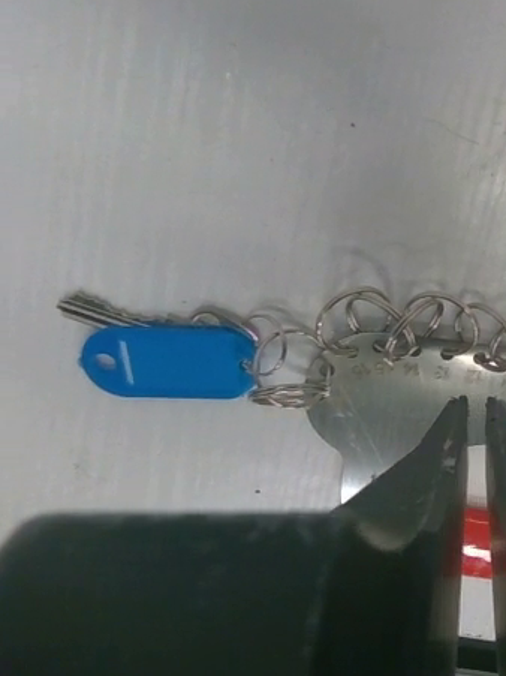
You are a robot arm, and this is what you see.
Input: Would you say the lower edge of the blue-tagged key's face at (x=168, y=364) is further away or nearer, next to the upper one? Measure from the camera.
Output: further away
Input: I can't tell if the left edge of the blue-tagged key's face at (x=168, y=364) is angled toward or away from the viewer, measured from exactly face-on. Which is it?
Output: away from the viewer
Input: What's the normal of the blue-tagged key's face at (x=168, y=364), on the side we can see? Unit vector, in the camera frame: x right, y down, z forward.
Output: x=-0.24, y=0.31, z=-0.92
